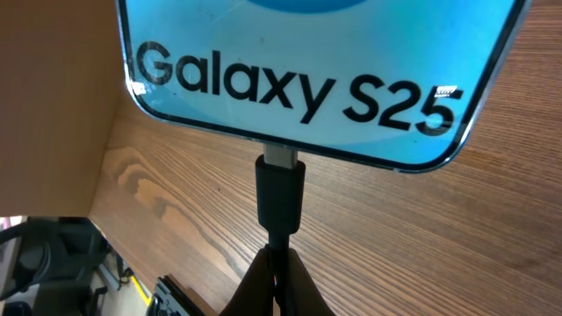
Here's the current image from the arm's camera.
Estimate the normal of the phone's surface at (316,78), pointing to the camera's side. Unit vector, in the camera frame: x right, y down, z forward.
(-0.24, 0.39, -0.89)
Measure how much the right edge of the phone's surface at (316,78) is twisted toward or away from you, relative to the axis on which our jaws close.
toward me by 14°
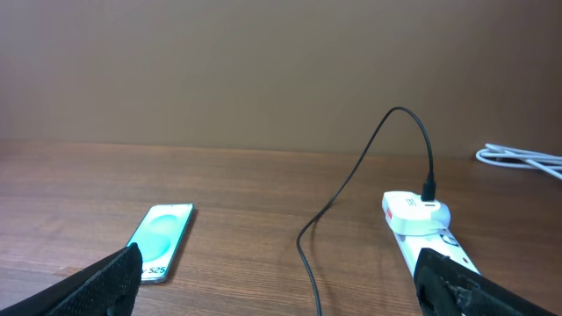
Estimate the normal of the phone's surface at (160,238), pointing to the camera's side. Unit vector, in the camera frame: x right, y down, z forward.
(-0.04, -0.90, -0.44)
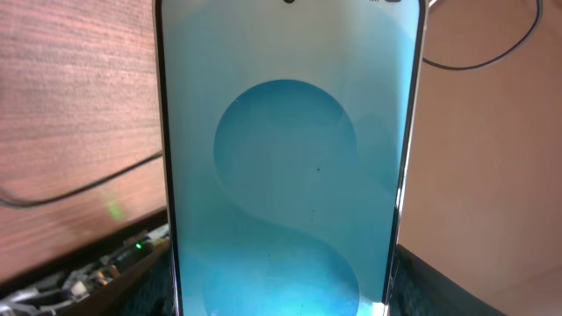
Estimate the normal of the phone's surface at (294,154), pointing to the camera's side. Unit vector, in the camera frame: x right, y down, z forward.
(0.00, 0.22, -0.97)
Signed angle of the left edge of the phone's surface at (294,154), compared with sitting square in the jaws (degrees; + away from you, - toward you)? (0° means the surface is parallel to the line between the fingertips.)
0
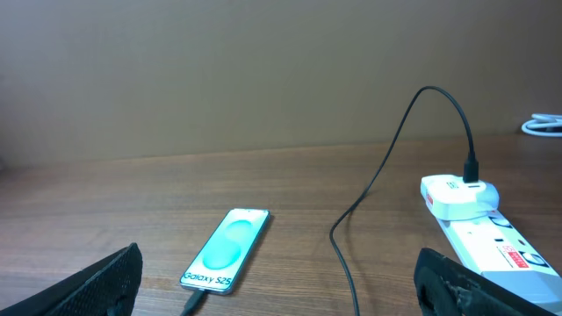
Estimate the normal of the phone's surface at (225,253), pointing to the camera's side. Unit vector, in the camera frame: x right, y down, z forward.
(-0.18, -0.89, -0.42)
